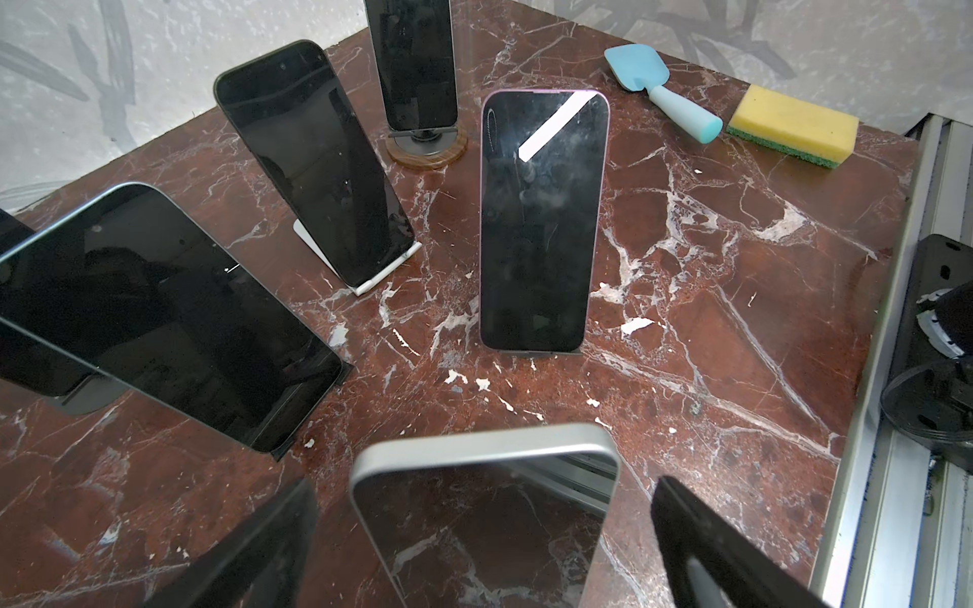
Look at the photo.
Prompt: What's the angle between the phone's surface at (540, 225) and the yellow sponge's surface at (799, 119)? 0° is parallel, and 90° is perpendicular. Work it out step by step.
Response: Normal (right, down, forward): [-0.04, 0.32, -0.95]
Other normal: [-0.04, -0.50, -0.87]
Result: 48 deg

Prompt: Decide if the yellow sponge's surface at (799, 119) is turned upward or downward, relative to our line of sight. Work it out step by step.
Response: Normal (right, down, forward): [-0.04, -0.50, -0.87]
Result: upward

